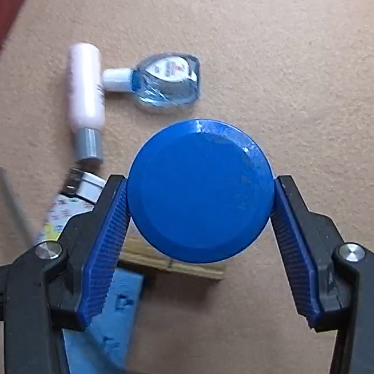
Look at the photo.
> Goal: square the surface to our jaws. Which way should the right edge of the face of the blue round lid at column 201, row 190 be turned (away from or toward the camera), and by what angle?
turn it away from the camera by 1°
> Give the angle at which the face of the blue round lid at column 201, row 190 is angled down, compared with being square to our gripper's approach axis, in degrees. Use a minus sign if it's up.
-32
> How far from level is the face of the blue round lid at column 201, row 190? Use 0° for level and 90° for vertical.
12°
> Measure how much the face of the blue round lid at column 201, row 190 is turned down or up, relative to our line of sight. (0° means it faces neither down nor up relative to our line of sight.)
up by 2°
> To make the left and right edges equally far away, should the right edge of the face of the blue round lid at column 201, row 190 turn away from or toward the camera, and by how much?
turn it away from the camera by 1°
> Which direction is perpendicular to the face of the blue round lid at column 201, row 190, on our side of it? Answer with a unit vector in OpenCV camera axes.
x=-0.05, y=-0.04, z=-1.00
